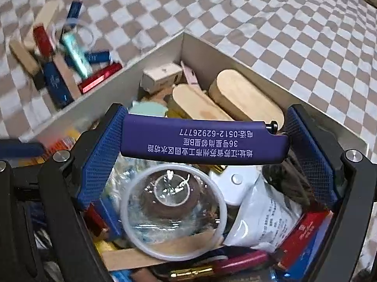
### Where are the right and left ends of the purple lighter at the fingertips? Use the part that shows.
column 289, row 143 and column 121, row 134

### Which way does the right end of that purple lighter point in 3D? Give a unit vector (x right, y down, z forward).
x=1.00, y=0.07, z=-0.05

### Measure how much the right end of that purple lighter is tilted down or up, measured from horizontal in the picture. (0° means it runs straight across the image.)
Down by 3°.

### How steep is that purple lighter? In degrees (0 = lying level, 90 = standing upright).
8°.

